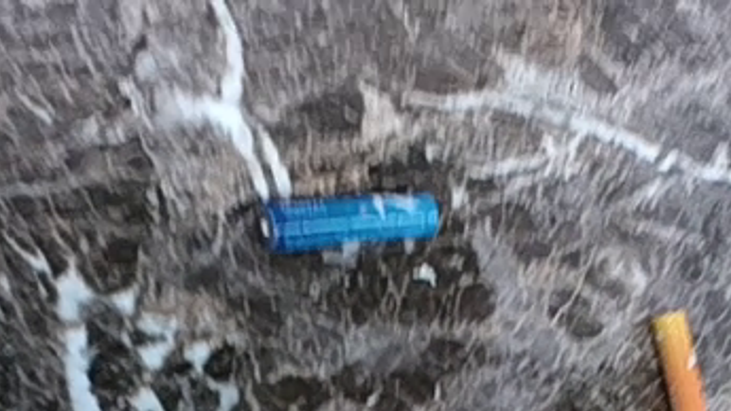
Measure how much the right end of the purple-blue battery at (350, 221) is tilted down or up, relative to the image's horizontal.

Up by 4°

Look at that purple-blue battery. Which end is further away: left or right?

Right

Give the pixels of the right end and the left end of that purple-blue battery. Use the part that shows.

(438, 216) and (263, 229)

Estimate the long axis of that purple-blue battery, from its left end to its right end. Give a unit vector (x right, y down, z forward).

[0.91, -0.07, 0.40]

